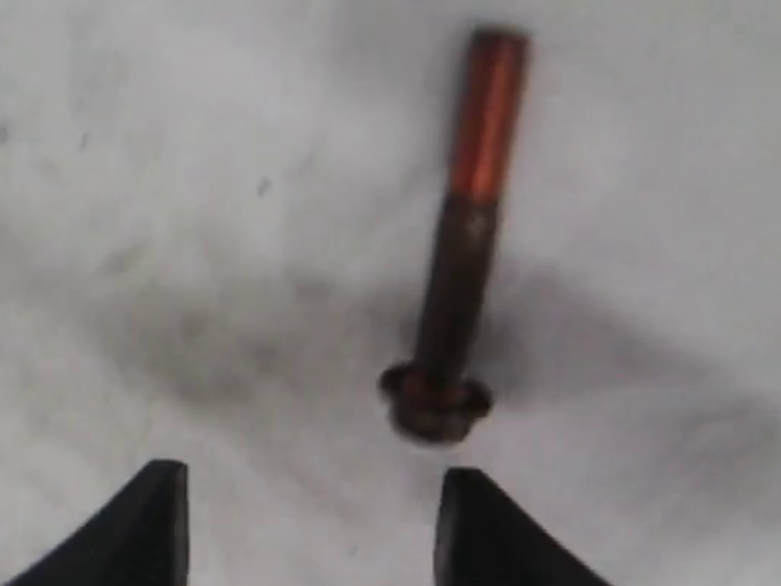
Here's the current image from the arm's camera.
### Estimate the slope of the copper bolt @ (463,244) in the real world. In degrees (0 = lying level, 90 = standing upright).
2°

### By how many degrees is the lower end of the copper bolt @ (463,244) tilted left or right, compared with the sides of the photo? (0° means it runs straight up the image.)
10° left

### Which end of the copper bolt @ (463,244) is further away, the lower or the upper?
the lower end

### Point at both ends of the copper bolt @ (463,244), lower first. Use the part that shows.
(427,441) and (503,28)

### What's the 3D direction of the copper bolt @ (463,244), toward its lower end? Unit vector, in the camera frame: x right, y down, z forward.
x=-0.12, y=0.91, z=0.40

